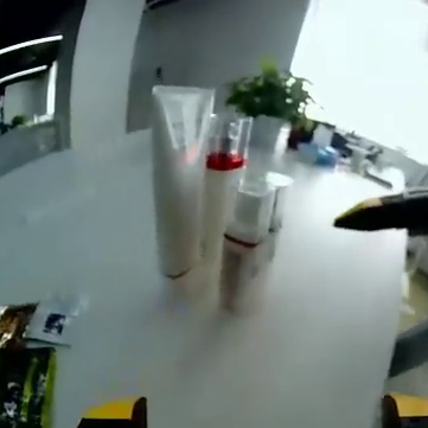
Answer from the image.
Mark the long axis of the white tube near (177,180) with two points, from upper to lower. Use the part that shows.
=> (183,84) and (180,277)
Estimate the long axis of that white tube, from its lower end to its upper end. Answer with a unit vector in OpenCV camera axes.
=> x=0.05, y=-0.90, z=-0.43
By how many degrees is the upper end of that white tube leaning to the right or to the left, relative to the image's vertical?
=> To the right by 1 deg.
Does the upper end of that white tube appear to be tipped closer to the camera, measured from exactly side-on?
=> Yes.
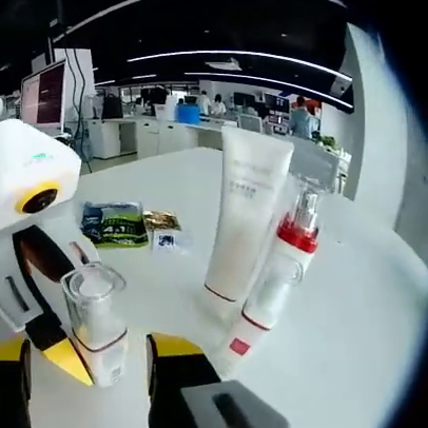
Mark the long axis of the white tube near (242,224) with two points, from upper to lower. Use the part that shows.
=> (256,130) and (211,313)
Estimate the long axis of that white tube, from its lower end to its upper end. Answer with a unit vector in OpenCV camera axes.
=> x=0.18, y=-0.91, z=-0.37
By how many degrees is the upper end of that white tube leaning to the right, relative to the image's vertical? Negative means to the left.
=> 14
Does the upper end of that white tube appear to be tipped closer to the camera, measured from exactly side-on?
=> Yes.
